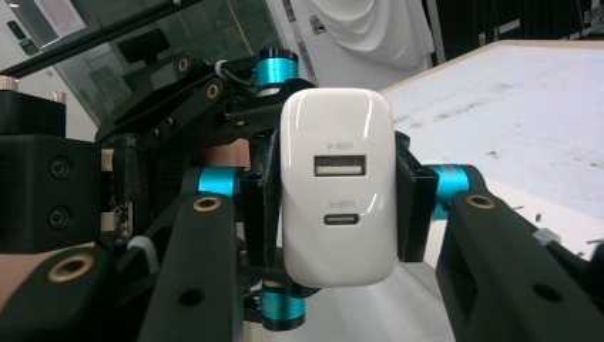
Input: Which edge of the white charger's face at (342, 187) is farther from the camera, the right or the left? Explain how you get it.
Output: Normal (right, down, forward): x=0.12, y=-0.06, z=-0.99
Result: right
